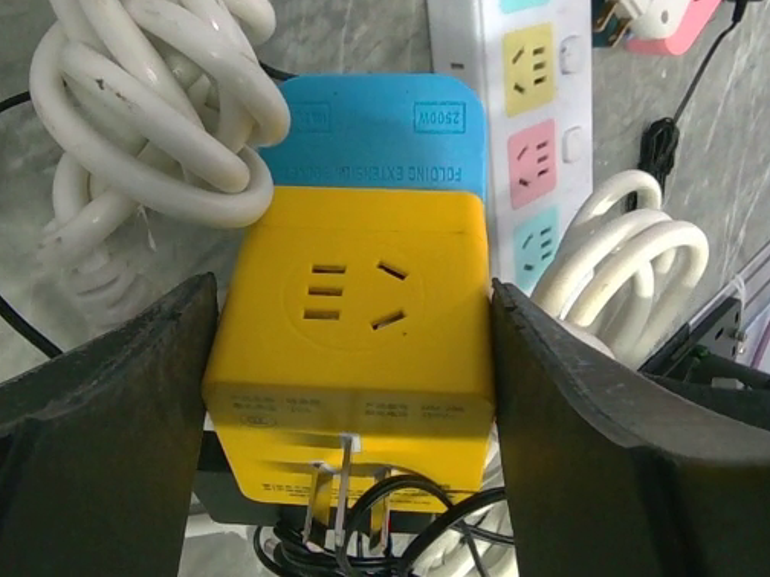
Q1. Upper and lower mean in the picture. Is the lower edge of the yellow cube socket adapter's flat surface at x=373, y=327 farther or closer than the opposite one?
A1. Closer.

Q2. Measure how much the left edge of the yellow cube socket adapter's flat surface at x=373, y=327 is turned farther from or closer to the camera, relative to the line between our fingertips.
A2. 0 degrees.

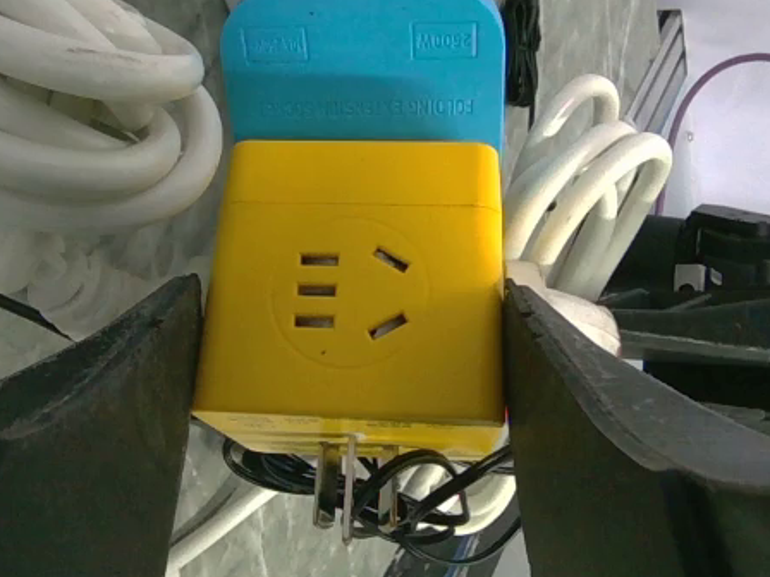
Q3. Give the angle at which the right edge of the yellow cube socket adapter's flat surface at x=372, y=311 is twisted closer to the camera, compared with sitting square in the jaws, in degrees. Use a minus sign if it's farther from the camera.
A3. 0

